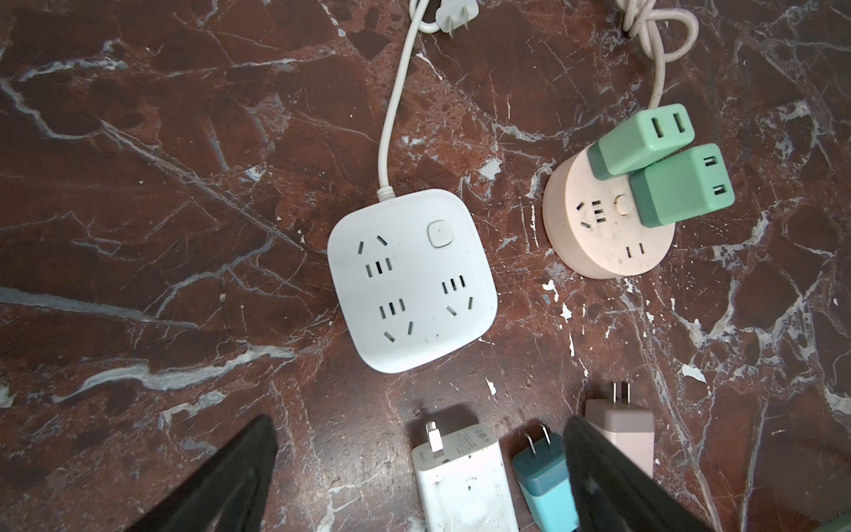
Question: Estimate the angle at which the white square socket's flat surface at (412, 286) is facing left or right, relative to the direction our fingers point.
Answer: 14° right

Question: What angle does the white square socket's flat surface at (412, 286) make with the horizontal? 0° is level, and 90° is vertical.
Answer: 0°

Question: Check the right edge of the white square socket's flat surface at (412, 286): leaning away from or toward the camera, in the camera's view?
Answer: away

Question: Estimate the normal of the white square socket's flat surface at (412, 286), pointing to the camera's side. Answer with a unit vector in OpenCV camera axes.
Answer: (0.22, -0.12, -0.97)

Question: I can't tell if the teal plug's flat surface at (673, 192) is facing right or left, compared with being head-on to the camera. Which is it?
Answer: left

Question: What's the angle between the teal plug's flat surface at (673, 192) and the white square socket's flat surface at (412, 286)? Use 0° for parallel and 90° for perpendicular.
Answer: 84°

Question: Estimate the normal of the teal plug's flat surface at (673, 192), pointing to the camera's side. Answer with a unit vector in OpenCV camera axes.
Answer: (-0.90, 0.27, -0.33)

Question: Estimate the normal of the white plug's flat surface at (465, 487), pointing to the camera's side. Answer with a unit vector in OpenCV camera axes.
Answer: (0.21, -0.11, -0.97)

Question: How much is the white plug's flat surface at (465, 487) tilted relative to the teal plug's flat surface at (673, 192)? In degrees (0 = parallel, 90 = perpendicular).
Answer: 84°

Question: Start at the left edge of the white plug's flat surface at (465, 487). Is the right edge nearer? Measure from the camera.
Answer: no

